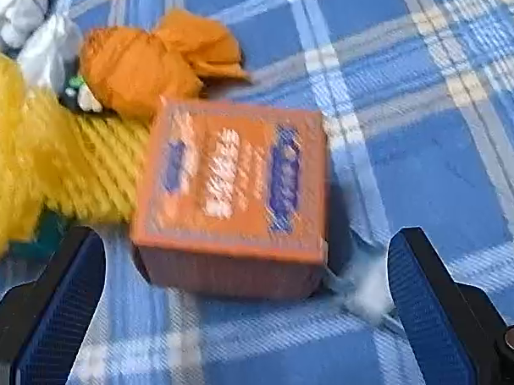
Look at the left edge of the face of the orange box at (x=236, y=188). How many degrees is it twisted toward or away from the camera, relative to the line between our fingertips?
toward by 3°
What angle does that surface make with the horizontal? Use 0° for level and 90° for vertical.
26°
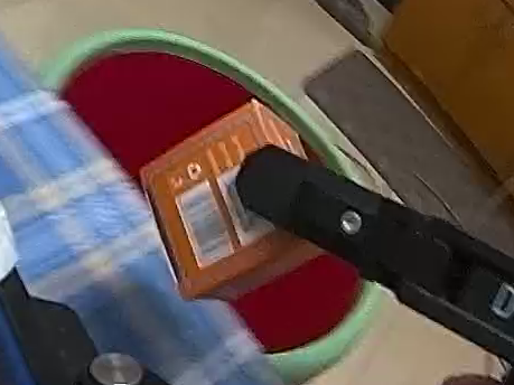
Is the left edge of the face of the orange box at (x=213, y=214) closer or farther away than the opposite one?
farther away
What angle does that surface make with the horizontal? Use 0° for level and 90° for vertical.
60°
